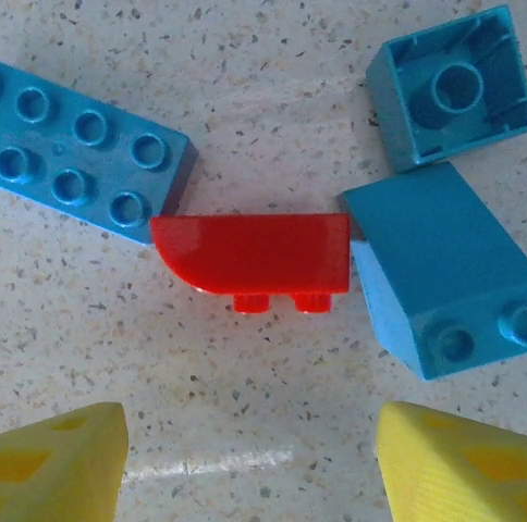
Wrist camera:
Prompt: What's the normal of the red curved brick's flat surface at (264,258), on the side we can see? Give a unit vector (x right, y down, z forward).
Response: x=-0.01, y=0.07, z=-1.00

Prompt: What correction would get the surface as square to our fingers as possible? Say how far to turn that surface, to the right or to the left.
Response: turn it to the right by 2°

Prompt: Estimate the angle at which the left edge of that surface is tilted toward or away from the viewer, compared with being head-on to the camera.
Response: 0°

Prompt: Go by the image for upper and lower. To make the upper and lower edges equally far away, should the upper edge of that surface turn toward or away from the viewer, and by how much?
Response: turn it away from the viewer by 4°

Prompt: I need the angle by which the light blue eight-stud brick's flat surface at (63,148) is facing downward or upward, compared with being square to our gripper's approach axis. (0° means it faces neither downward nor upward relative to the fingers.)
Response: upward by 23°

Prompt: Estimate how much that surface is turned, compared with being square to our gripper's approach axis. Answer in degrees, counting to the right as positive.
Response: 0

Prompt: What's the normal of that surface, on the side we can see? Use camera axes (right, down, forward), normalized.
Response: x=0.03, y=0.05, z=-1.00

